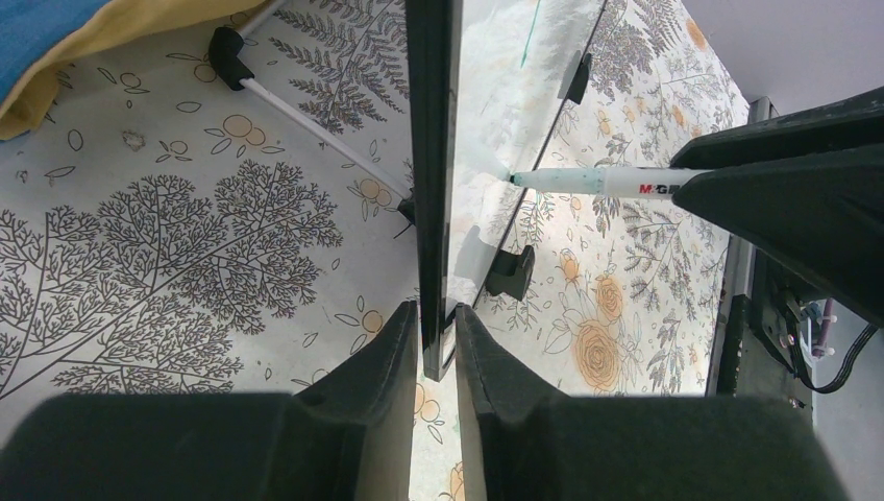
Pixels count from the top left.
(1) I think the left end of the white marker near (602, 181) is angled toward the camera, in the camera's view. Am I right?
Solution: no
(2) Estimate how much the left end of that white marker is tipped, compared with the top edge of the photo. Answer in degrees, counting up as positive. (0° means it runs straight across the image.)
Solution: 1
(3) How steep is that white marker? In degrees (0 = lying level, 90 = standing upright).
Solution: 55°
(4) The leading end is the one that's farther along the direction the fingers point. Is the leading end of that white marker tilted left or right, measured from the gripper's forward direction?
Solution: left
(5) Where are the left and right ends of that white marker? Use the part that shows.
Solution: (511, 179) and (705, 184)
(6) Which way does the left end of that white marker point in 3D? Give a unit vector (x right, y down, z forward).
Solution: x=-0.89, y=-0.09, z=0.45
